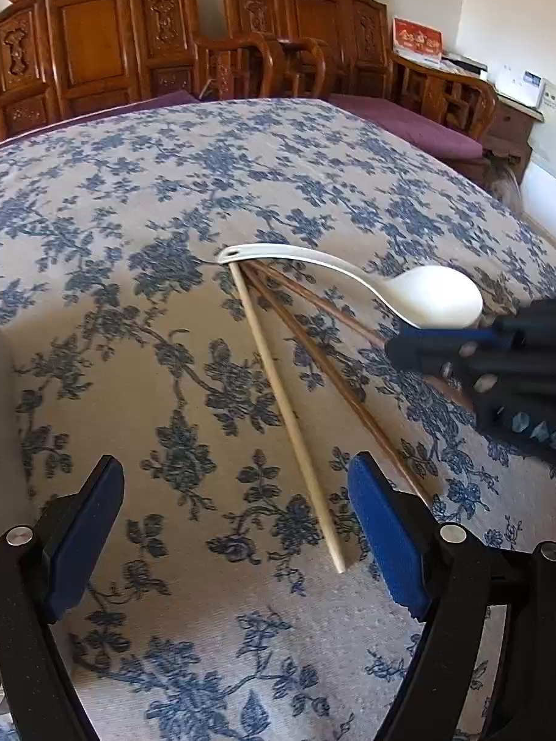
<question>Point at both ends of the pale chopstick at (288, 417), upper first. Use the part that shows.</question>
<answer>(231, 262) and (342, 572)</answer>
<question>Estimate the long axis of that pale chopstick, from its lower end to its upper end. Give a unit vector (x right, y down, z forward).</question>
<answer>x=-0.30, y=-0.80, z=0.52</answer>
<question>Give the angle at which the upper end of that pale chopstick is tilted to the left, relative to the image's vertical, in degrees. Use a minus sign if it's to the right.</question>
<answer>20</answer>
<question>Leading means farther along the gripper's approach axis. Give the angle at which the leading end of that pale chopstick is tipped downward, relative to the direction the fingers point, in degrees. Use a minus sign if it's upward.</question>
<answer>-39</answer>
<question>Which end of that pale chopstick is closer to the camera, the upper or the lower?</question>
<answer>lower</answer>
